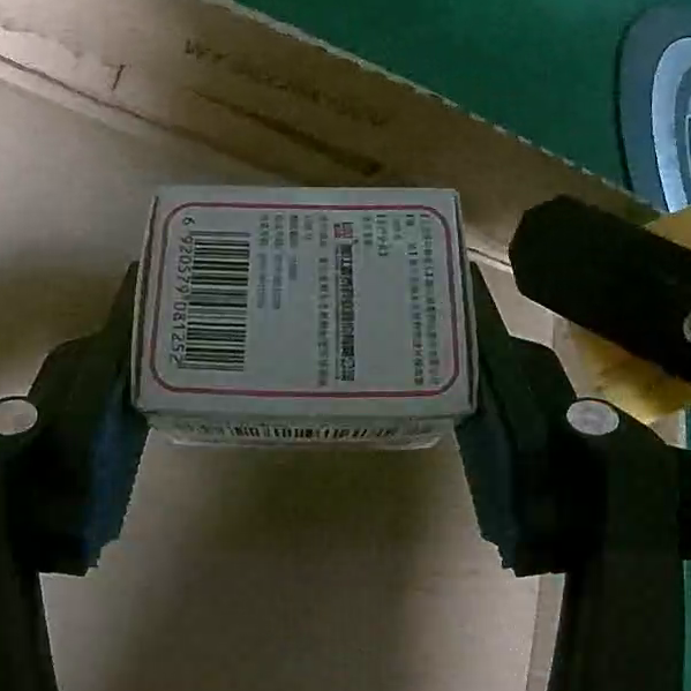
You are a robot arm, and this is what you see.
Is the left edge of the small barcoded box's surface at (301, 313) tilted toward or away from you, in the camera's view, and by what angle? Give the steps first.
Normal (right, down, forward): x=0.08, y=-0.29, z=-0.95
Result: 2° toward
